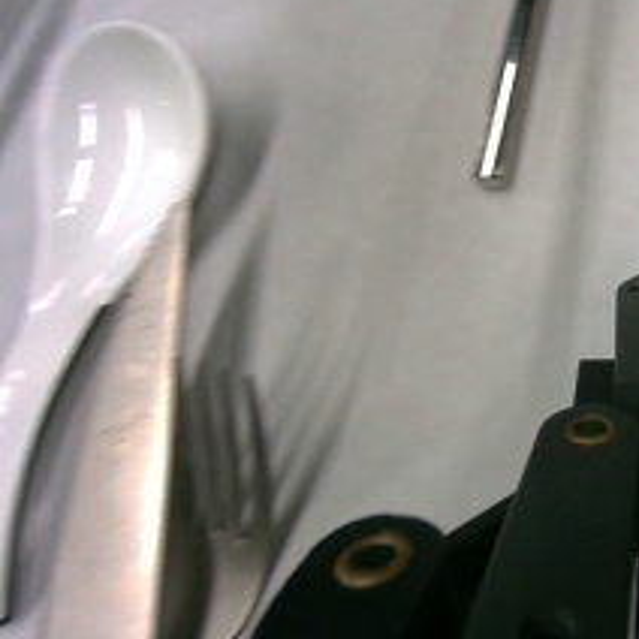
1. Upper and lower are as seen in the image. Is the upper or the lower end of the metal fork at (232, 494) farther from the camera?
The upper end
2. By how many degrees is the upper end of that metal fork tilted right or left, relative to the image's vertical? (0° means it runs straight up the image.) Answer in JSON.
{"direction": "left", "degrees": 5}
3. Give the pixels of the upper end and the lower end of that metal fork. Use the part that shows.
(222, 366) and (243, 632)
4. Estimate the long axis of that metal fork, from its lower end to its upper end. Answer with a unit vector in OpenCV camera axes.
x=-0.12, y=-0.93, z=0.35
